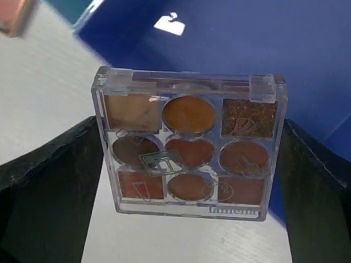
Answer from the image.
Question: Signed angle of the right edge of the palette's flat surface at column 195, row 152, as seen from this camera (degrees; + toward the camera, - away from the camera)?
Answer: 7

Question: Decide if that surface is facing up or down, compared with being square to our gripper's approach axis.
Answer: Up.

